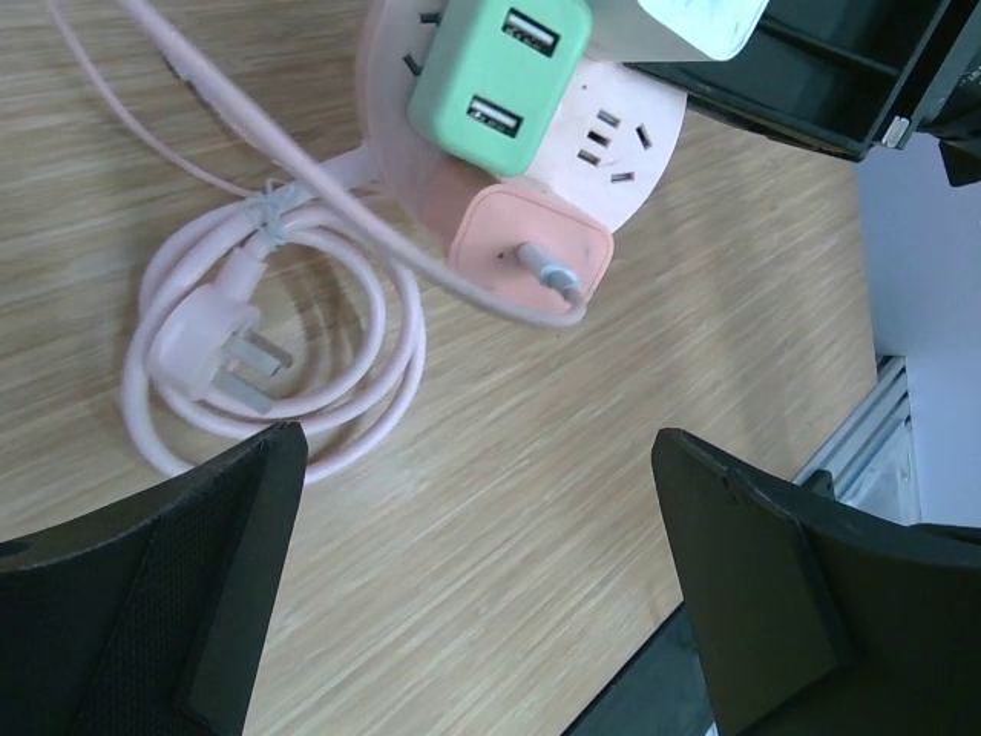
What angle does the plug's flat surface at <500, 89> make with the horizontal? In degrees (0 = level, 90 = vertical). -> 32 degrees
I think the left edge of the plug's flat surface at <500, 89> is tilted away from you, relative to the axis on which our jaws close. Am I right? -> No
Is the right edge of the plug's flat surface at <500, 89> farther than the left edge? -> Yes
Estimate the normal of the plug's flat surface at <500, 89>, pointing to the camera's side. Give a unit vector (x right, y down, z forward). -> x=0.25, y=0.45, z=-0.86
